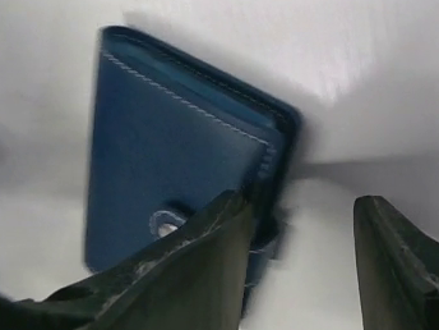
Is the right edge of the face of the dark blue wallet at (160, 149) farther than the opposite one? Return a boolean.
false
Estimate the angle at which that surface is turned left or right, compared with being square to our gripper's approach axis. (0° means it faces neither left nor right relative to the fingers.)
left by 27°
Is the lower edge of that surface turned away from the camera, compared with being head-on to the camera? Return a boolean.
true
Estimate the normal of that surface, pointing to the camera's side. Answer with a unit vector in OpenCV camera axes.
[-0.55, 0.38, -0.74]
